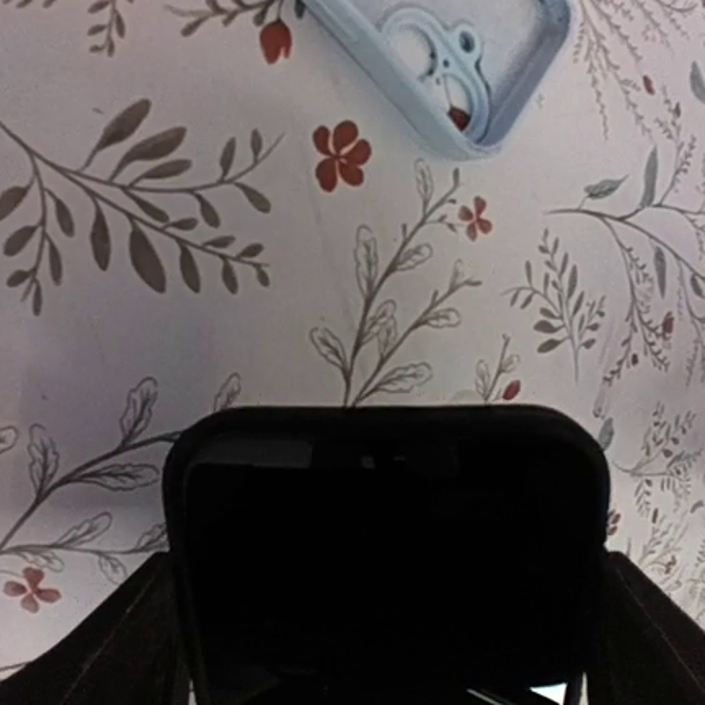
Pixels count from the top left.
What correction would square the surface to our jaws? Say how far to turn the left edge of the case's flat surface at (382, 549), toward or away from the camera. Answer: Turn it 4 degrees away from the camera.
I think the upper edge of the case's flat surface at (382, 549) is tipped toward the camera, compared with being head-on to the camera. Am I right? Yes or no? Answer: Yes.
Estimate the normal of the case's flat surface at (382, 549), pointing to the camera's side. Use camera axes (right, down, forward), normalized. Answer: [0.01, 0.19, -0.98]
